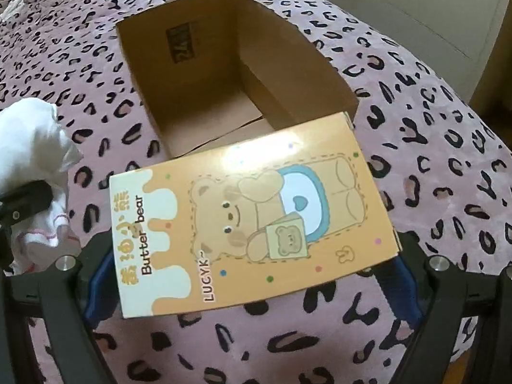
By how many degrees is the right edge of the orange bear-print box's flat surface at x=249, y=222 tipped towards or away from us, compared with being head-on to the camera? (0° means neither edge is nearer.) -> Towards us by 7 degrees.
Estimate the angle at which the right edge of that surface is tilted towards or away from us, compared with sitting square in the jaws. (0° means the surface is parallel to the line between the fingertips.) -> Towards us by 6 degrees.
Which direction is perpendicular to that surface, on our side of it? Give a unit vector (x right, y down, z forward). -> [-0.10, -0.23, -0.97]
